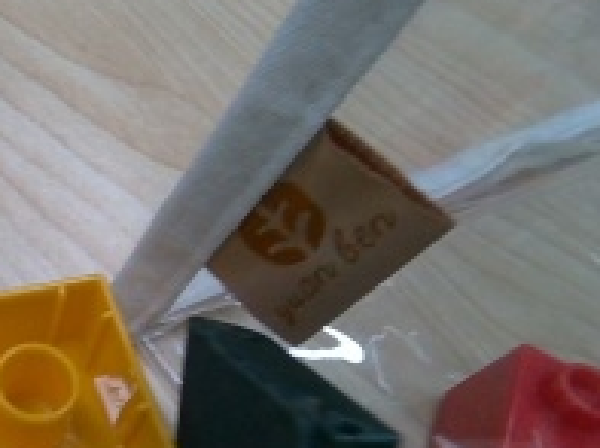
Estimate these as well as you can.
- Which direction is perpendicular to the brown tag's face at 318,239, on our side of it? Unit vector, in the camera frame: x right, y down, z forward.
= [-0.44, 0.46, -0.77]
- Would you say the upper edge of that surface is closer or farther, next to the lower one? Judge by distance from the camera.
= closer
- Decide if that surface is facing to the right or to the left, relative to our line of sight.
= to the left
